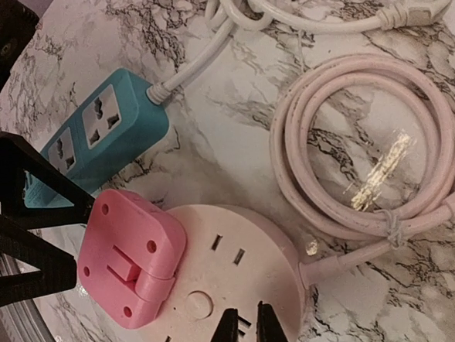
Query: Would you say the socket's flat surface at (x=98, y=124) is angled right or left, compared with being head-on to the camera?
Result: left
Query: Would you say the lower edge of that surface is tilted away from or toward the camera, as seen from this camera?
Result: toward the camera
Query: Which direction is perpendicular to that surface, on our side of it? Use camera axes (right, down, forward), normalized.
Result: x=-0.37, y=-0.13, z=-0.92
